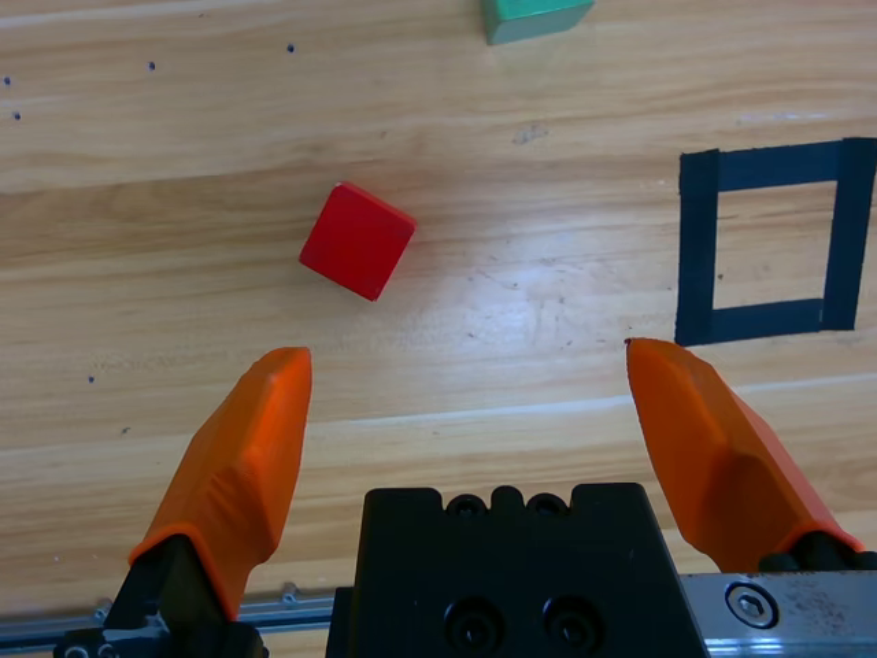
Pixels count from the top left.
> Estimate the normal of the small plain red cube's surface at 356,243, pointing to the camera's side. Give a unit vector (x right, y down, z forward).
(0.03, 0.27, -0.96)
